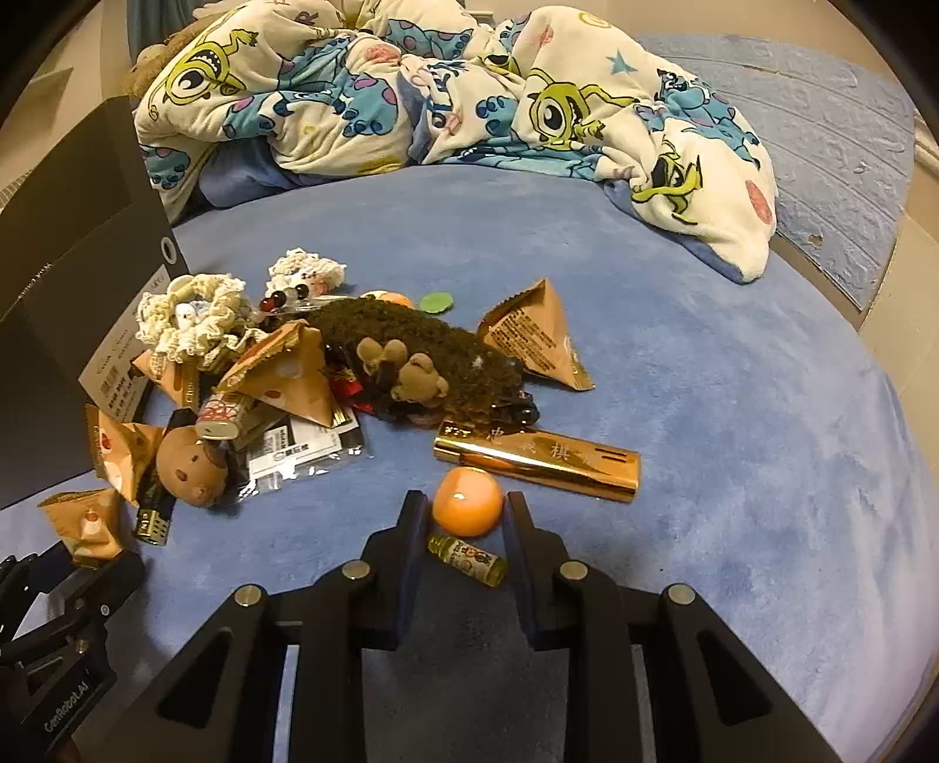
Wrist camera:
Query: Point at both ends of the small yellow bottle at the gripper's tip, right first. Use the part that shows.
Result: <504, 577> and <428, 539>
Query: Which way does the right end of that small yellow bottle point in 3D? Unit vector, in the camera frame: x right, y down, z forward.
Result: [0.87, 0.29, -0.40]
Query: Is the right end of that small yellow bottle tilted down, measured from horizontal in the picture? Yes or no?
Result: Yes
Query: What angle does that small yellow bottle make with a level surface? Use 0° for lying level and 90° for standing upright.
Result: 3 deg
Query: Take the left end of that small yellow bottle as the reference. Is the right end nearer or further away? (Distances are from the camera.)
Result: Nearer
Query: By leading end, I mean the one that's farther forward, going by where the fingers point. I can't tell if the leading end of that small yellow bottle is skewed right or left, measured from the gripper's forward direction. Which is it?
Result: Left
